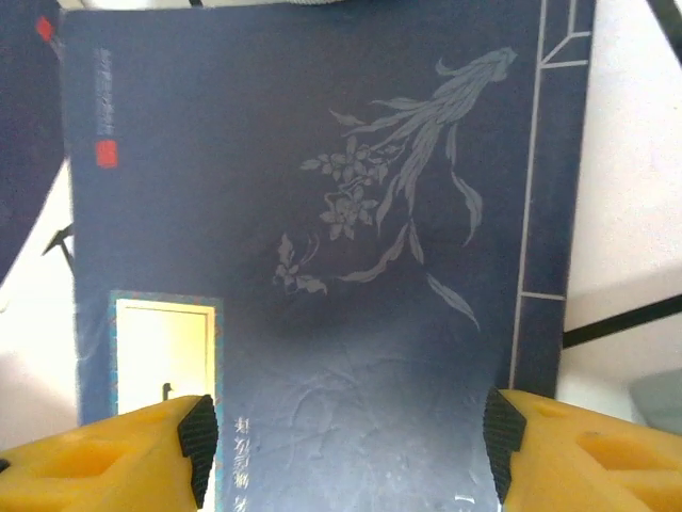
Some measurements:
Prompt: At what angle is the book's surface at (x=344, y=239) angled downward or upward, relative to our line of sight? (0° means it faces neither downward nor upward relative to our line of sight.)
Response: 3 deg downward

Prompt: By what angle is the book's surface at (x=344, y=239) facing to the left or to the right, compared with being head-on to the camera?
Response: 12 deg to the left

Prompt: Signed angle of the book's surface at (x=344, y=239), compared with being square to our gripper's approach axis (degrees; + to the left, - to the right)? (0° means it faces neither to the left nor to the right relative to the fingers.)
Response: 13

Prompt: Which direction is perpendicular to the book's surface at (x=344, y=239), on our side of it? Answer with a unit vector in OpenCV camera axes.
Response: x=-0.22, y=0.10, z=-0.97

